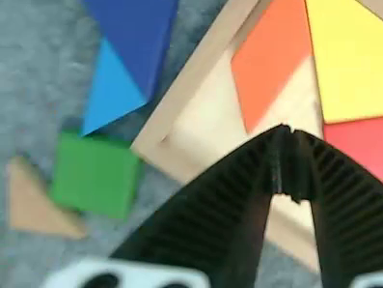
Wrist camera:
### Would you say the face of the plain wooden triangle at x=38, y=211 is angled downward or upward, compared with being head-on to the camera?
down

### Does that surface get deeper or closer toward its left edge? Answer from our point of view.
deeper

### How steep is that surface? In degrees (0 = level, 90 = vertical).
1 deg

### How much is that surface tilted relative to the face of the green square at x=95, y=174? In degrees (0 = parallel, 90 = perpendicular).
2 deg

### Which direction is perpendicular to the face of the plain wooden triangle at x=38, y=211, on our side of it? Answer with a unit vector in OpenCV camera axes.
x=-0.29, y=0.37, z=-0.88

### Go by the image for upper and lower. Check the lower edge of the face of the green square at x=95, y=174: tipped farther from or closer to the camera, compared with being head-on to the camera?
farther

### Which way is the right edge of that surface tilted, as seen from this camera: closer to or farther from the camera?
closer

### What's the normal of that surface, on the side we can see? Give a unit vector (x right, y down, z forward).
x=-0.25, y=0.37, z=-0.89

